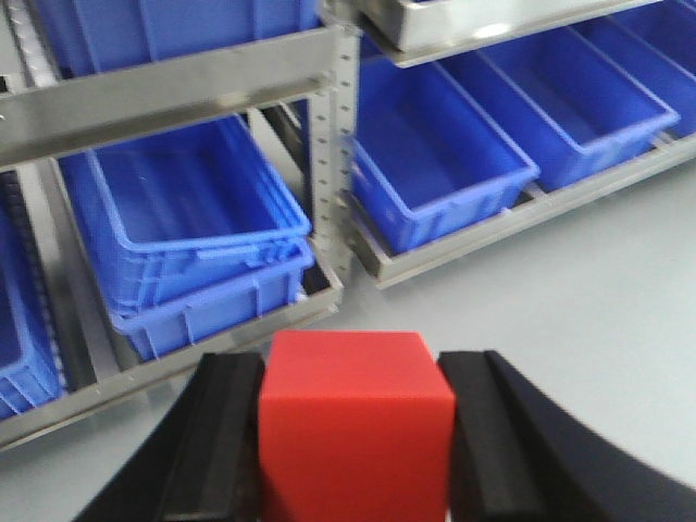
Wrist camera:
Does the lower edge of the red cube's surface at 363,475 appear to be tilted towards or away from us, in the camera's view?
Away.
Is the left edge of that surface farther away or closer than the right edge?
Closer.
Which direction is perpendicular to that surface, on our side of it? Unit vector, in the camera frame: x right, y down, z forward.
(0.12, 0.27, -0.95)
